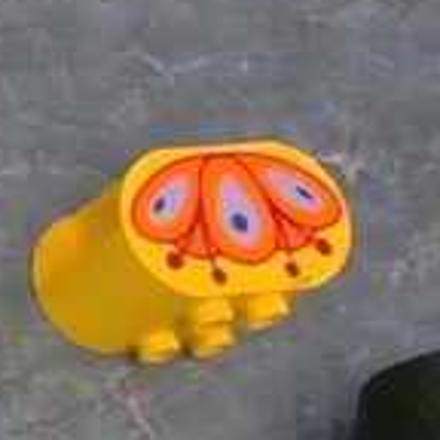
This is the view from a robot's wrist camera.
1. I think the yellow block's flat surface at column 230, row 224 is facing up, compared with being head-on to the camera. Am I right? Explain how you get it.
Normal (right, down, forward): (0.64, -0.42, -0.64)
Result: yes
